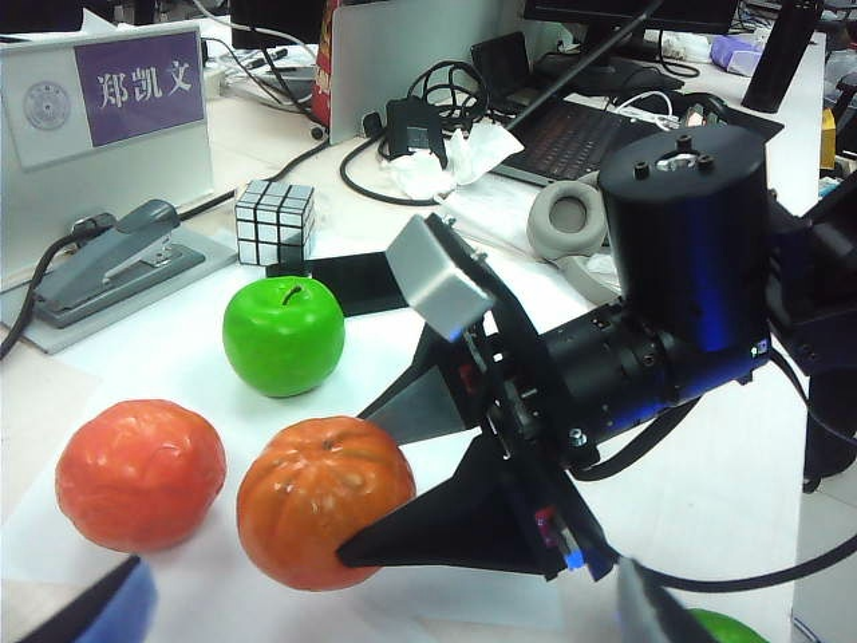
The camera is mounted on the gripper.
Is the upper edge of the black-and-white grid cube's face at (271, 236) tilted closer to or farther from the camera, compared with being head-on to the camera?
Closer.
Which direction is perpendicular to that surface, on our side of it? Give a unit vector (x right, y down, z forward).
x=0.00, y=0.58, z=-0.81
